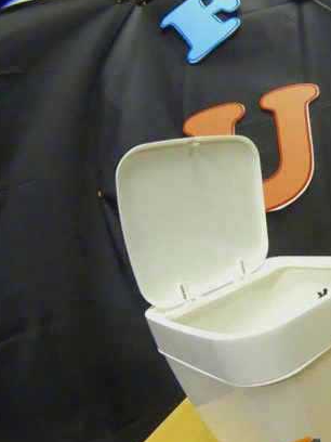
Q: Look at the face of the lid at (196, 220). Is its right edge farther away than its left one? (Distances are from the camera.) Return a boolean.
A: true
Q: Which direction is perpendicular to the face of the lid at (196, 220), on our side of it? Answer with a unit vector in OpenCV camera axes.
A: (0.45, -0.07, -0.89)
